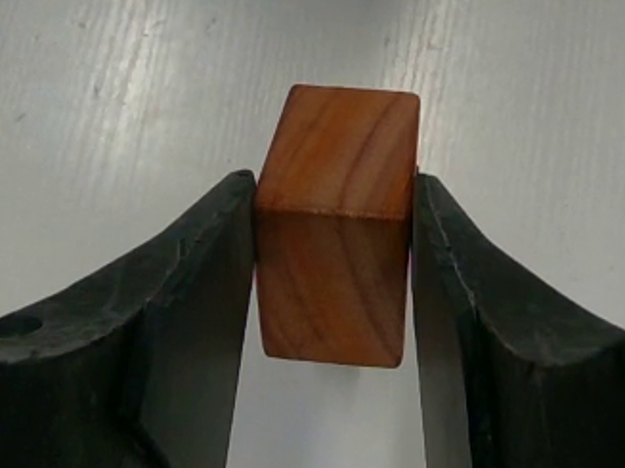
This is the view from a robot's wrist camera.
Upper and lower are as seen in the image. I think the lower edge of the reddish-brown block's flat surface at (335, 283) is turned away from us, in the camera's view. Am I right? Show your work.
Normal (right, down, forward): x=-0.12, y=0.67, z=-0.73
Result: yes
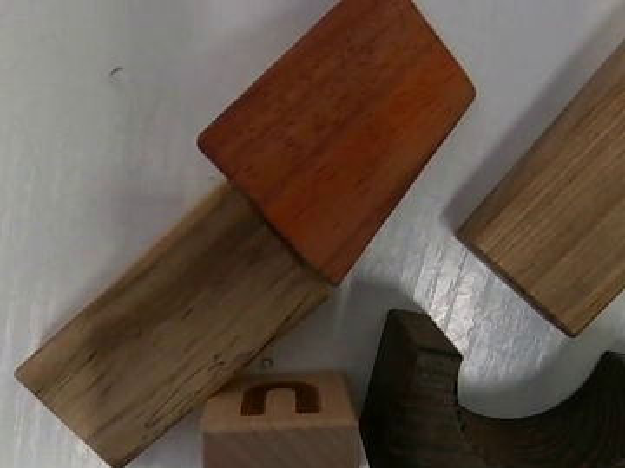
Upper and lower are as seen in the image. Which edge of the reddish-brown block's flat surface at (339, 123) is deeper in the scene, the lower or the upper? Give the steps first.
Normal (right, down, forward): x=0.45, y=-0.40, z=-0.80
Result: upper
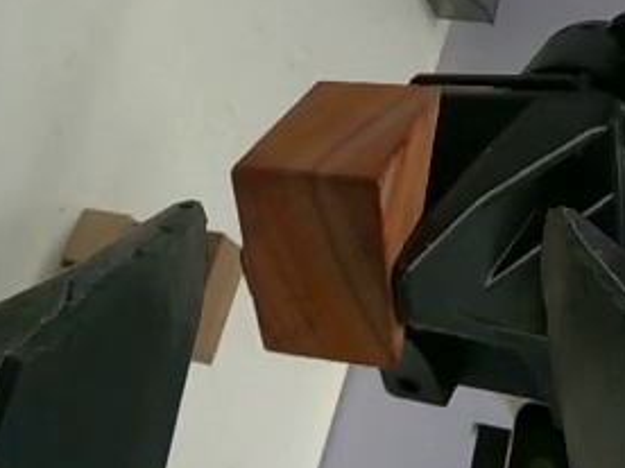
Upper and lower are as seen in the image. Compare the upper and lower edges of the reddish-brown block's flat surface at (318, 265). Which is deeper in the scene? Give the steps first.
Normal (right, down, forward): x=-0.36, y=0.48, z=-0.80
Result: lower
